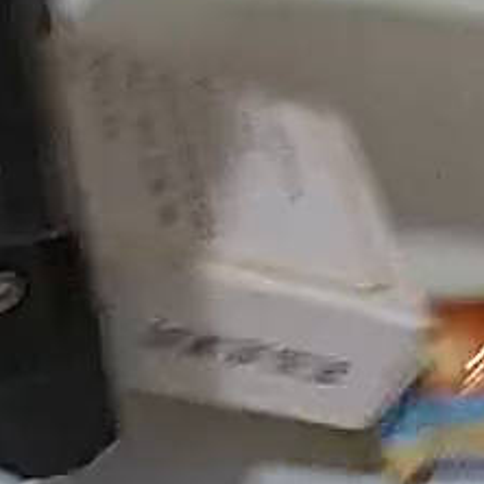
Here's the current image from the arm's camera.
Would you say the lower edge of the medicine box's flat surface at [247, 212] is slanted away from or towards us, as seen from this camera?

towards

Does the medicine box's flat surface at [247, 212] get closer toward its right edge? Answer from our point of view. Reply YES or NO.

NO

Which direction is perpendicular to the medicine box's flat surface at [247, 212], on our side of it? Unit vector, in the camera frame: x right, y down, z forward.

x=0.33, y=-0.81, z=-0.48

